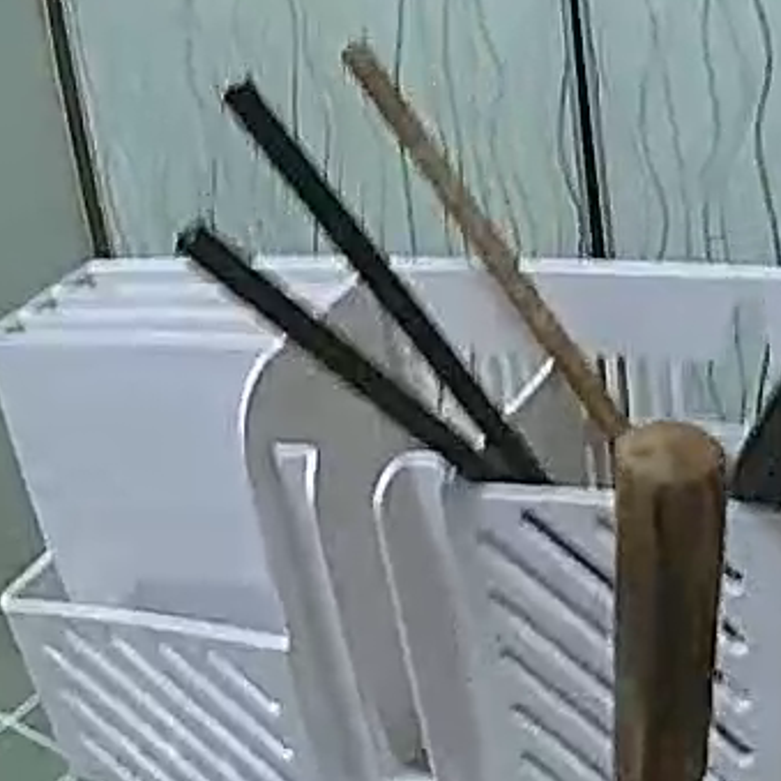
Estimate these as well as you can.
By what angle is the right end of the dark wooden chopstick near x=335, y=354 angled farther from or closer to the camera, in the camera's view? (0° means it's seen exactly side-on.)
Farther from the camera by 22 deg.
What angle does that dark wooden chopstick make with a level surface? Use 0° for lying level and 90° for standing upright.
52 deg.
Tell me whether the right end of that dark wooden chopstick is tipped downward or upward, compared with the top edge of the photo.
Downward.
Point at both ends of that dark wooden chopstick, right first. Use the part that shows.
x=488, y=477 and x=183, y=231
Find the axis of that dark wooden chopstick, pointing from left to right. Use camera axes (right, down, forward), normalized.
x=0.71, y=0.57, z=0.42
